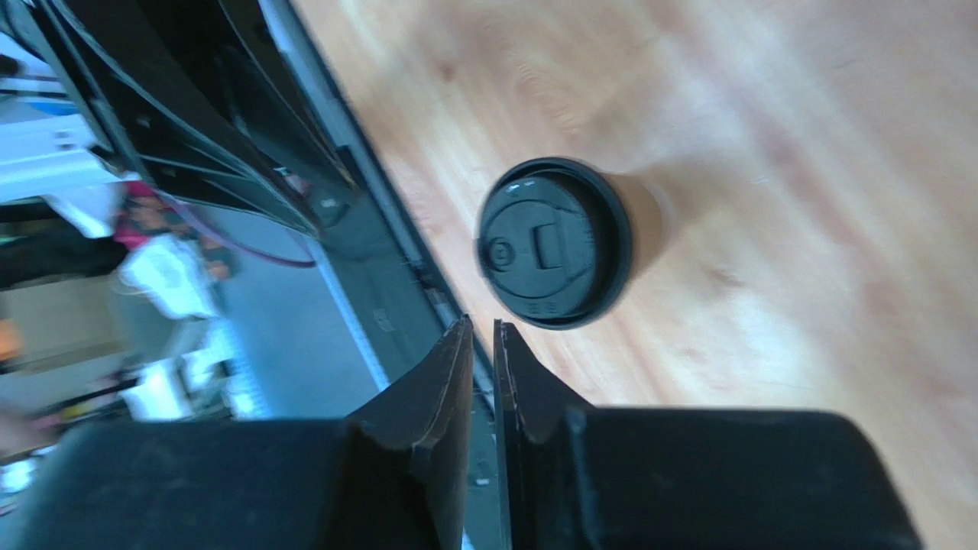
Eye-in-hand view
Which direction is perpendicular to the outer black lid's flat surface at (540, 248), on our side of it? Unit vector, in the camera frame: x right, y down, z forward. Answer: x=-0.60, y=0.15, z=-0.79
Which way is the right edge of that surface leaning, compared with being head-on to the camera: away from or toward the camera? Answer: toward
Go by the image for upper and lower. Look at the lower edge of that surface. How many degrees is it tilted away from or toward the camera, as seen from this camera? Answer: away by 7 deg
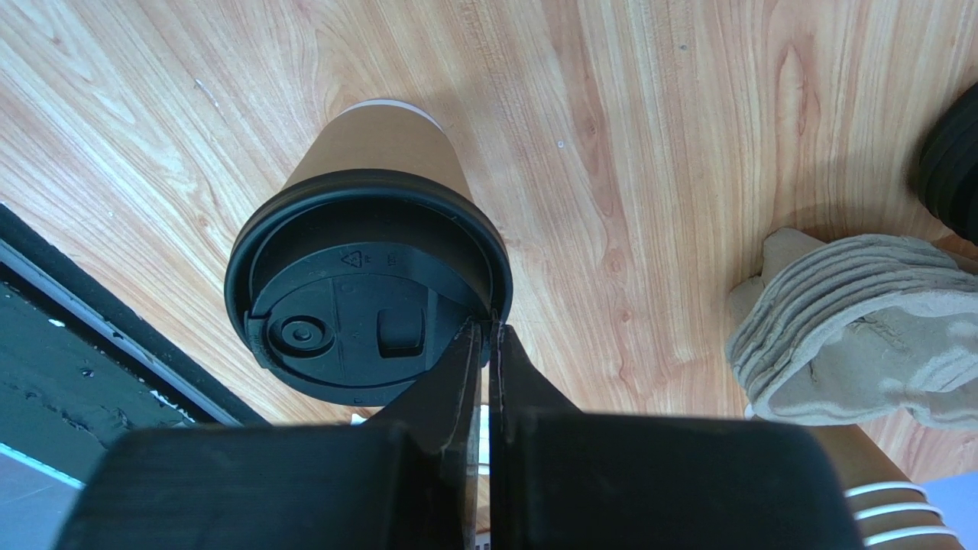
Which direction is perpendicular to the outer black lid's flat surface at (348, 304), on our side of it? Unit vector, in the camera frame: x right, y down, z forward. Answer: x=0.16, y=0.61, z=-0.78
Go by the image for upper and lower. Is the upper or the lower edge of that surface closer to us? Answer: upper
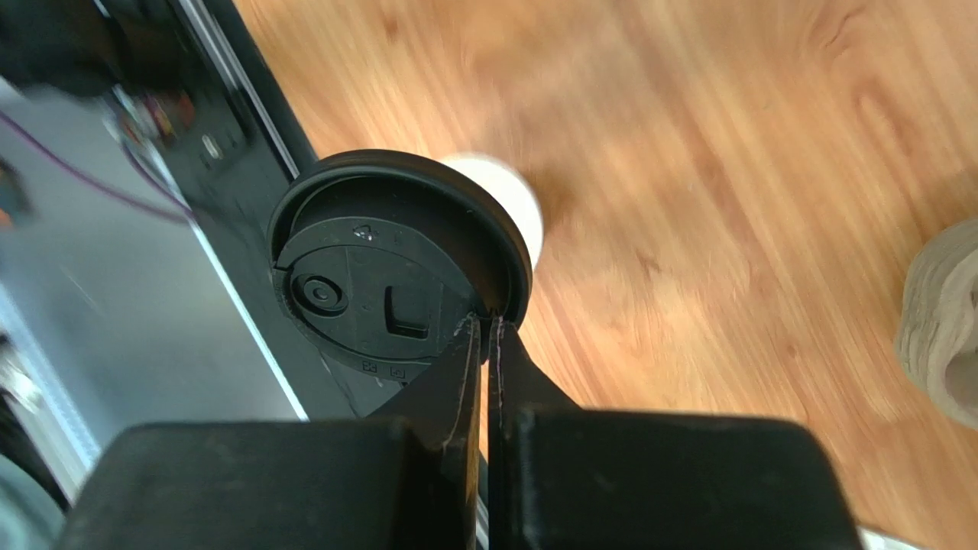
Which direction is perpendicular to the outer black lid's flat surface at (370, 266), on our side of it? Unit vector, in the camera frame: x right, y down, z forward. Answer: x=-0.18, y=0.60, z=-0.78
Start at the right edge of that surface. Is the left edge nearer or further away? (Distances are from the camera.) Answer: further away
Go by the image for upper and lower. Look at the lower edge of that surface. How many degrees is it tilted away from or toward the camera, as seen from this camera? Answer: away by 39 deg
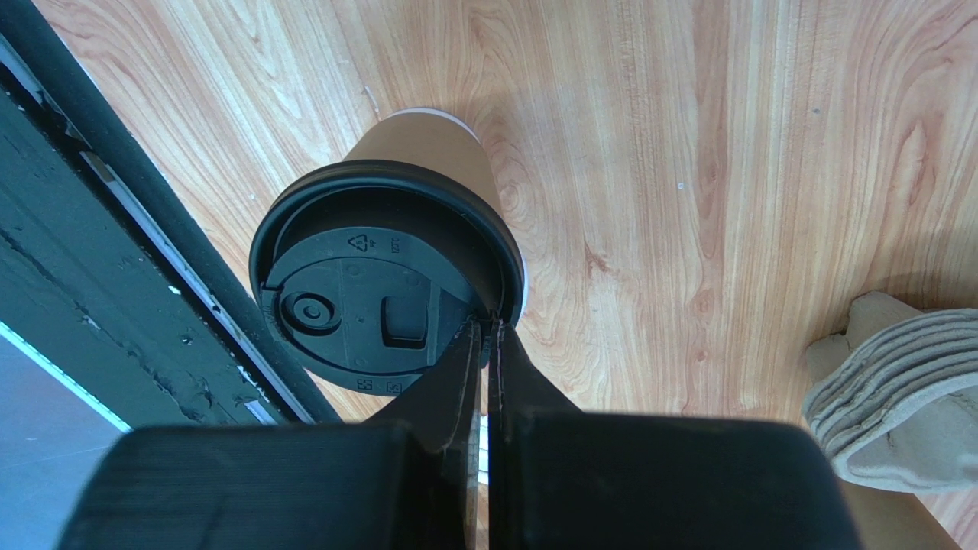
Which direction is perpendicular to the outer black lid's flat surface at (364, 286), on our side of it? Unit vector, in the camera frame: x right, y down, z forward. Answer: x=-0.06, y=0.57, z=-0.82
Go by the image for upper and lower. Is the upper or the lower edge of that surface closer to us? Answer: upper
